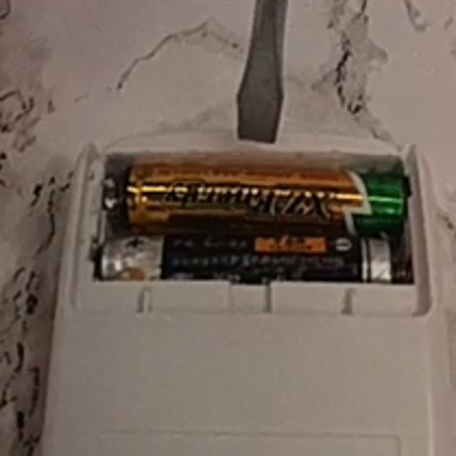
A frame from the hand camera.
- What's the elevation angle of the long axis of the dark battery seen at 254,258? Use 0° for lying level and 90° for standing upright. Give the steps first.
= Ends: right 411,263; left 96,258
Axis, left to right (right, down, forward): x=1.00, y=0.01, z=-0.06
Up: x=-0.03, y=-0.49, z=-0.87
Result: 1 degree
